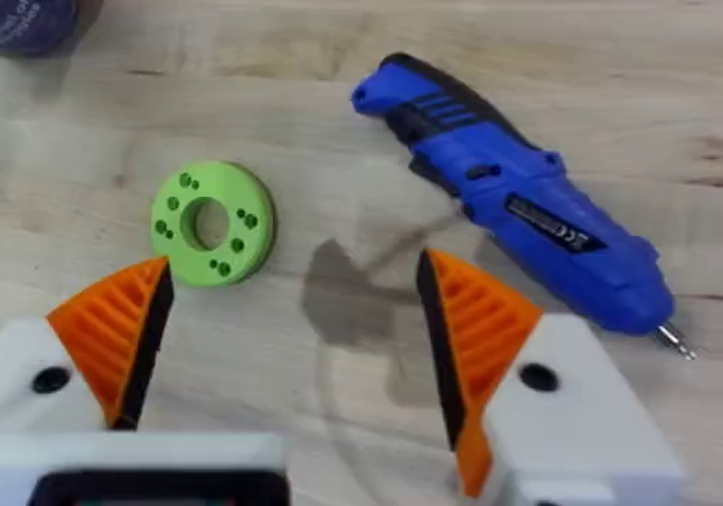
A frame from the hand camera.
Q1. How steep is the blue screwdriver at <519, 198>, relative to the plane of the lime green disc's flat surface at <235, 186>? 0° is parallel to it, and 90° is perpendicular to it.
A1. 2°

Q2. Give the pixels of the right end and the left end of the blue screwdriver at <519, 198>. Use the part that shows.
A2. <689, 361> and <378, 62>

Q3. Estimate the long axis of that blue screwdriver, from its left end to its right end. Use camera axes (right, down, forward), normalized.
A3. x=0.66, y=0.74, z=-0.14

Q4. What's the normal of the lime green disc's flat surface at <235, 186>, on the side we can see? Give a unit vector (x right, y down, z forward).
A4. x=-0.17, y=0.01, z=-0.99

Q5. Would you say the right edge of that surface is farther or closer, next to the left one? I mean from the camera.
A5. closer

